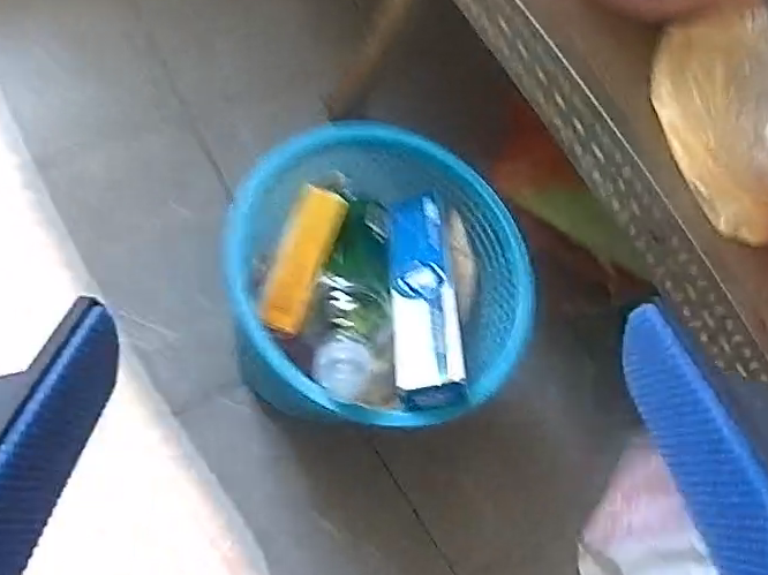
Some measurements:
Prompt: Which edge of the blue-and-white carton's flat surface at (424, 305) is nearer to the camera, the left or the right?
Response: The right edge

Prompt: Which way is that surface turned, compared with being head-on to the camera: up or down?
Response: Up

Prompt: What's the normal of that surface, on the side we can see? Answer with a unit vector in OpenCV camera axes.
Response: [-0.22, -0.63, -0.74]

